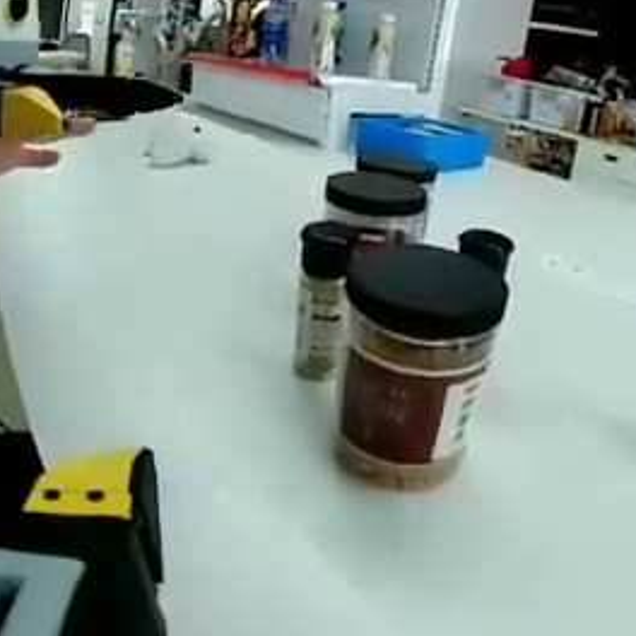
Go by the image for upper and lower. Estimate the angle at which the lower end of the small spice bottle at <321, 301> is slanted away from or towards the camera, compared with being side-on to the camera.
27° away
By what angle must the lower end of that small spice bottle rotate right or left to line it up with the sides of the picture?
turn it 3° right
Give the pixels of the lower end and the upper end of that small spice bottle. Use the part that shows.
<318, 380> and <326, 221>
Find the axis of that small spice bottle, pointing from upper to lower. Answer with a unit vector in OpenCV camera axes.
[-0.05, 0.88, 0.47]
